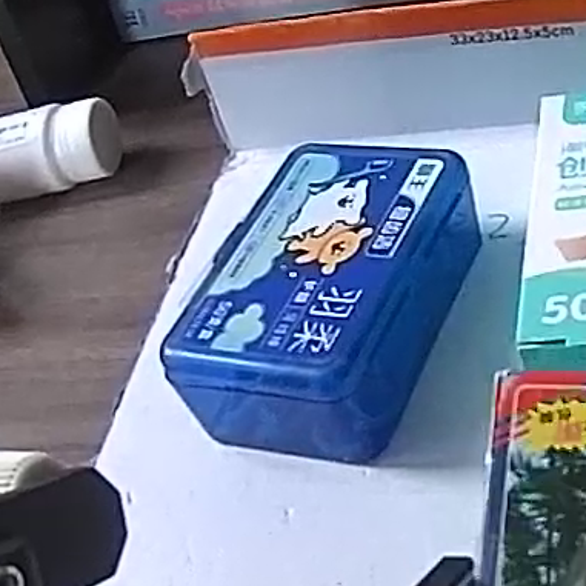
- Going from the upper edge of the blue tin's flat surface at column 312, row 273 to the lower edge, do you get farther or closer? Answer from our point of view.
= closer
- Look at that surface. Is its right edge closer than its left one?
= yes
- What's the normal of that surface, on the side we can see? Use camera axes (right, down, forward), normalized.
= (-0.31, -0.71, -0.63)
